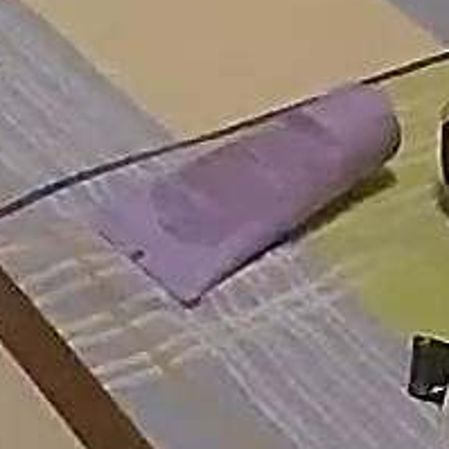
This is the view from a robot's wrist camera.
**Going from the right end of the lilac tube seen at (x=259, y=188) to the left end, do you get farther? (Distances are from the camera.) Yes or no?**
no

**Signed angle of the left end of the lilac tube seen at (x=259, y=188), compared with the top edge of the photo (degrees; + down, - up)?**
32

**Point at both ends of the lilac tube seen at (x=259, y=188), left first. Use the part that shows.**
(x=123, y=272) and (x=393, y=105)

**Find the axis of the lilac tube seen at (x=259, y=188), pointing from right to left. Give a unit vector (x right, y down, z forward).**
(-0.75, 0.47, -0.47)

